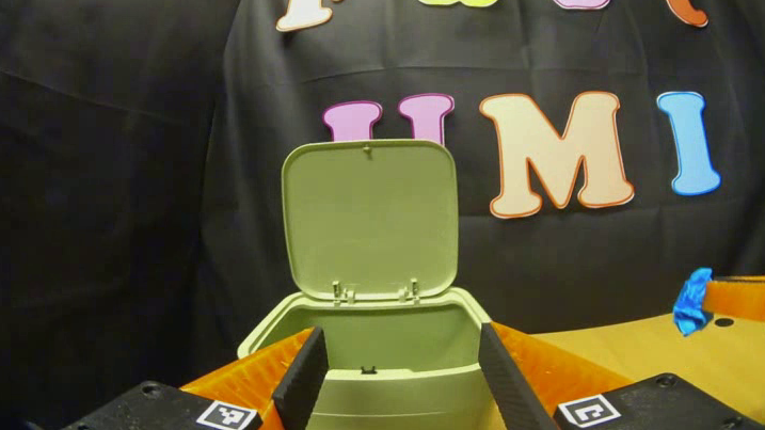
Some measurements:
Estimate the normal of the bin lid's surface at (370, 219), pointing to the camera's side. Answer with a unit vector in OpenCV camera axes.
x=0.03, y=0.27, z=-0.96
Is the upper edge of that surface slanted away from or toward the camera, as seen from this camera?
Toward the camera.
